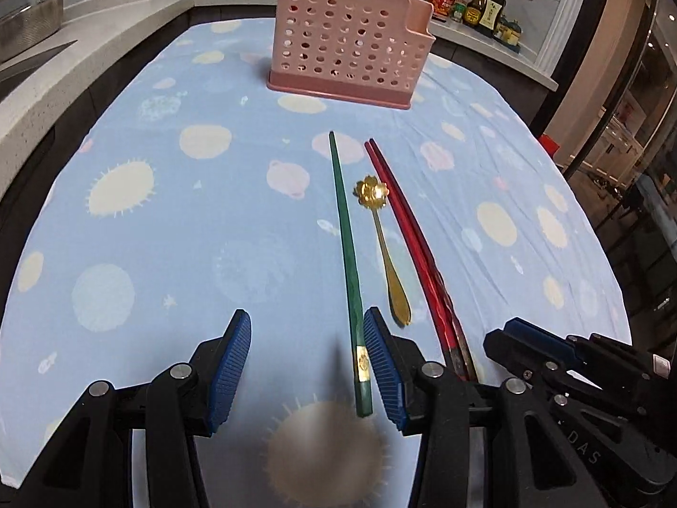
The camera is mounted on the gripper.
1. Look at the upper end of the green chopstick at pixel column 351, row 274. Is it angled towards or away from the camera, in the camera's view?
away
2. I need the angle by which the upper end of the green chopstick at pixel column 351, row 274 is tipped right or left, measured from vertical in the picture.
7° left
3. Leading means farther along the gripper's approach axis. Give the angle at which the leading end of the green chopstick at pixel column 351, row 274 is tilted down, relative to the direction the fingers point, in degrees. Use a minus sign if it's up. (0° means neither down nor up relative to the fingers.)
-39
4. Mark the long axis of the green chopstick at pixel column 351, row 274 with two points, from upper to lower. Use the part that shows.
column 330, row 131 and column 364, row 417
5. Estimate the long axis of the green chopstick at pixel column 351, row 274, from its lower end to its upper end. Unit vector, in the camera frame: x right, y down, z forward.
x=-0.09, y=-0.84, z=0.53
